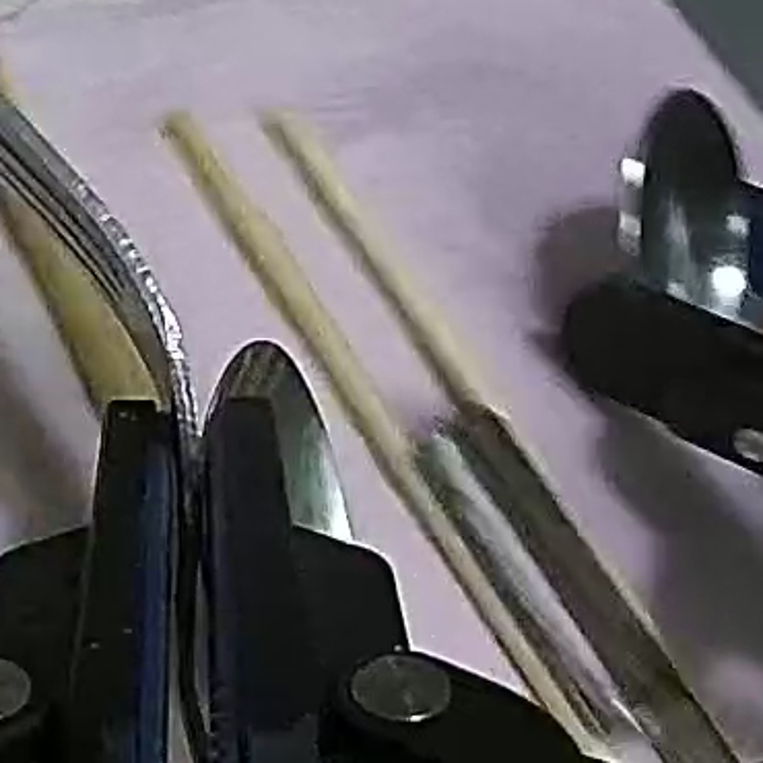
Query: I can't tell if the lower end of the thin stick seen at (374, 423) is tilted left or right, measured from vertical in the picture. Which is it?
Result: Right.
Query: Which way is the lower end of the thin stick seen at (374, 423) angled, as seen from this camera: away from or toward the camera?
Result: Toward the camera.
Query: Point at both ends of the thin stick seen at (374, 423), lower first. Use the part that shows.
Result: (573, 732) and (174, 112)
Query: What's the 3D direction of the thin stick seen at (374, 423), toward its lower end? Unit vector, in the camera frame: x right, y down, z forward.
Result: x=0.54, y=0.82, z=-0.20
